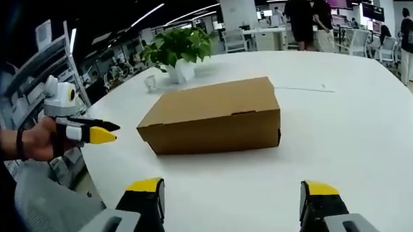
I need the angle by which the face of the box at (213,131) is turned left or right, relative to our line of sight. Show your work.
Normal (right, down, forward): (-0.20, 0.60, -0.78)
Result: 12 degrees left
